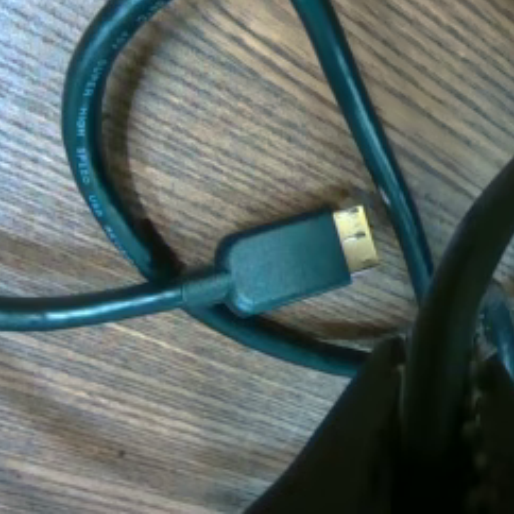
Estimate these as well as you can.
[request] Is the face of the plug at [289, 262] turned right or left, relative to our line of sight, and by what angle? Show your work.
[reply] Normal (right, down, forward): [-0.04, 0.21, -0.98]
Result: 0°
